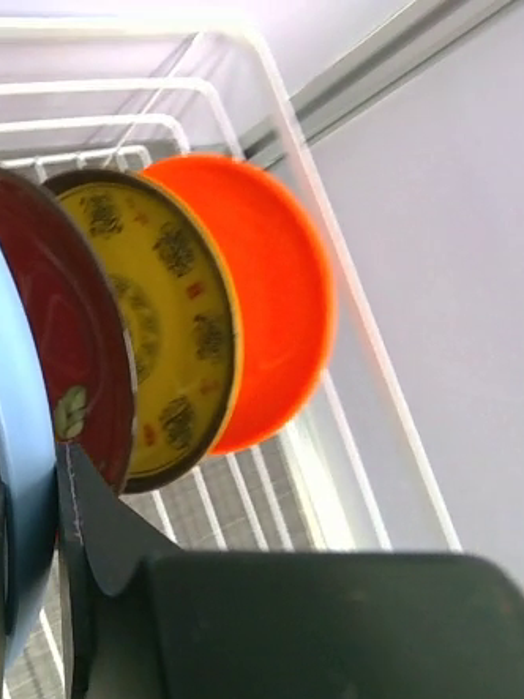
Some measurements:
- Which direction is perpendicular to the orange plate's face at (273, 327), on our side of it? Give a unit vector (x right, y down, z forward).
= x=-0.42, y=0.05, z=-0.90
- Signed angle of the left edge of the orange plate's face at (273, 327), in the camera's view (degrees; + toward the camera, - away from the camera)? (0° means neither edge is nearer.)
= -24
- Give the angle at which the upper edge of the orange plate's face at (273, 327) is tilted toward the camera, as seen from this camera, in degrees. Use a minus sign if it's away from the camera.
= 1
